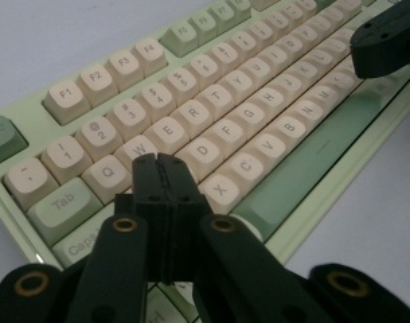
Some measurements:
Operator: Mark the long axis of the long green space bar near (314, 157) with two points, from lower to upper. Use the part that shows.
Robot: (247, 228) and (402, 66)
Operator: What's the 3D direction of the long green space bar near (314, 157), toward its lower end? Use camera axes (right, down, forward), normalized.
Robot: [-0.63, 0.54, -0.56]
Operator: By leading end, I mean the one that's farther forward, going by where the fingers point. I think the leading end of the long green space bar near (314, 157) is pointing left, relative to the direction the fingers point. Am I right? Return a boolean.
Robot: False
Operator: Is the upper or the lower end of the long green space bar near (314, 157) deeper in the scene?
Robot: Upper
